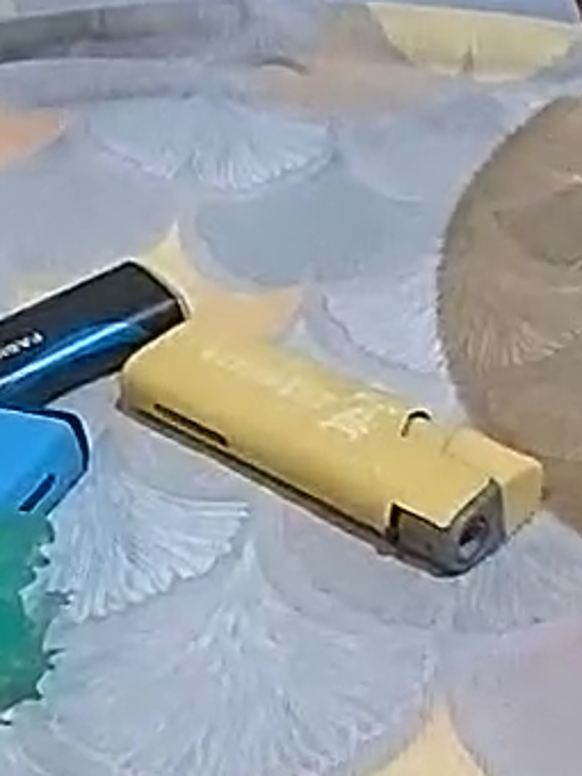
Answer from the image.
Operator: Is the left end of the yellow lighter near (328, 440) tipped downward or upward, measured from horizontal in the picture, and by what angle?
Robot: 25 degrees up
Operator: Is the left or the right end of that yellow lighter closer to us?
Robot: right
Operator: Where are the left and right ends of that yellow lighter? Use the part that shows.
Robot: (130, 349) and (524, 536)
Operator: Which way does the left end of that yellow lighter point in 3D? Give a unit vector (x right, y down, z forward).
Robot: [-0.71, -0.31, 0.63]
